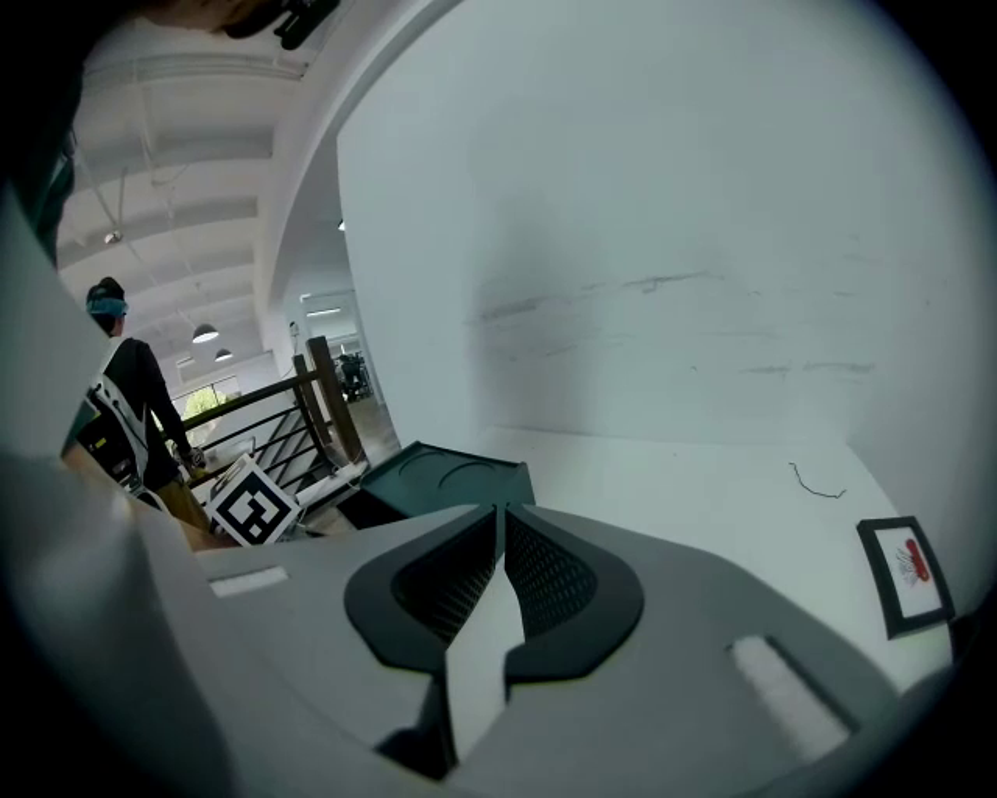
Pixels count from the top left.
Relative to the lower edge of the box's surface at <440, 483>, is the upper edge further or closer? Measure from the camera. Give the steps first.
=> Normal (right, down, forward): [-0.21, -0.92, -0.34]
Result: further
